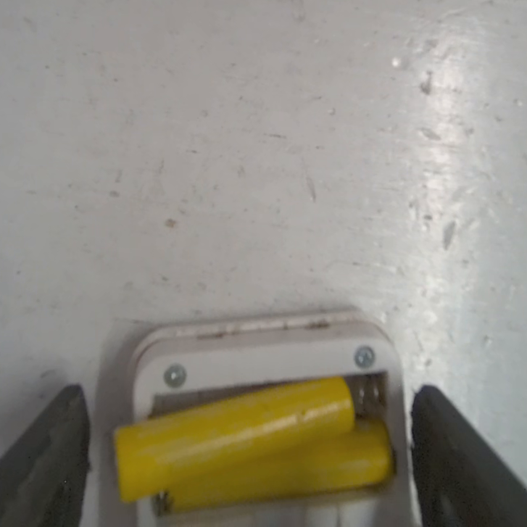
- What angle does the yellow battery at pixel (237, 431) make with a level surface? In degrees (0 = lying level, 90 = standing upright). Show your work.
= Ends: right (352, 397); left (116, 466)
Axis, left to right (right, down, forward): [0.96, -0.21, 0.19]
Up: [0.16, 0.17, -0.97]
Result: 4°
